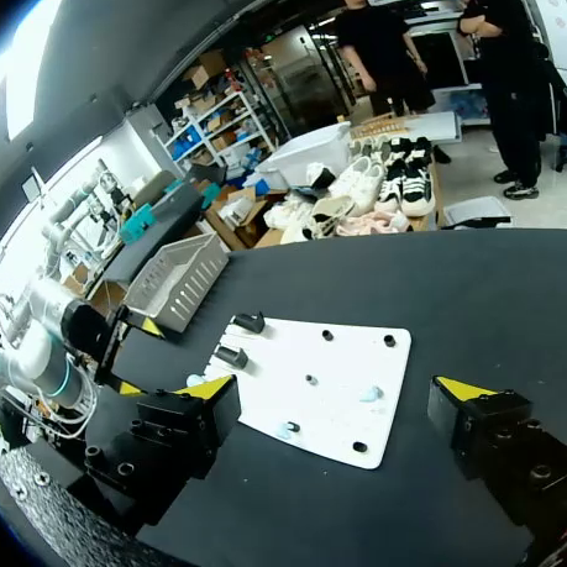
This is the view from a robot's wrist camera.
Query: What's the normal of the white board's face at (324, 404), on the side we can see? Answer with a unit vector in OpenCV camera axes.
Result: x=-0.51, y=-0.63, z=-0.58
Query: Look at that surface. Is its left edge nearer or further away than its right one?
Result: Further away.
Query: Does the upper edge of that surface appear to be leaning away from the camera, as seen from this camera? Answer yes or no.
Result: Yes.
